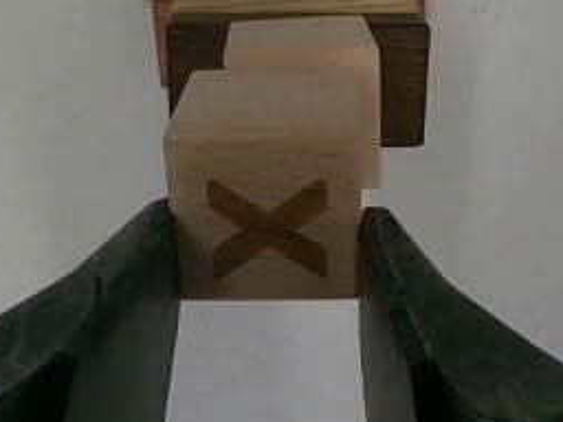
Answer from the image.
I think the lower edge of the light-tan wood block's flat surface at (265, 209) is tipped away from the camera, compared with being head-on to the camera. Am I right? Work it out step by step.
Normal (right, down, forward): x=-0.05, y=0.44, z=-0.90
Result: Yep
